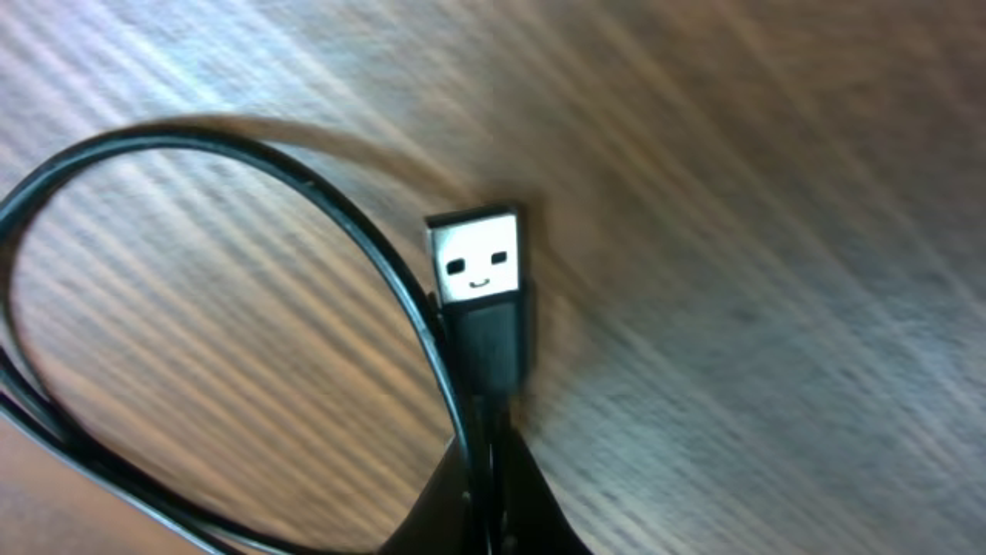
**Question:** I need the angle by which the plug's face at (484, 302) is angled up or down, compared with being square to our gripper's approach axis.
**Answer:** down by 5°

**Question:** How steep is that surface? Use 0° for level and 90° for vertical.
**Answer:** 16°

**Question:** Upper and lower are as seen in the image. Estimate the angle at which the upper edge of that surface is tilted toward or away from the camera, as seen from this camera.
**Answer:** toward by 34°

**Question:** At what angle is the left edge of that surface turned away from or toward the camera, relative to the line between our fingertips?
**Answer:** toward by 6°

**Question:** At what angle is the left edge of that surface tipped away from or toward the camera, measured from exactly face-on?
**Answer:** toward by 6°

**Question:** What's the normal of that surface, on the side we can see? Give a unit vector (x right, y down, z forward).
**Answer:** (0.10, 0.51, -0.85)

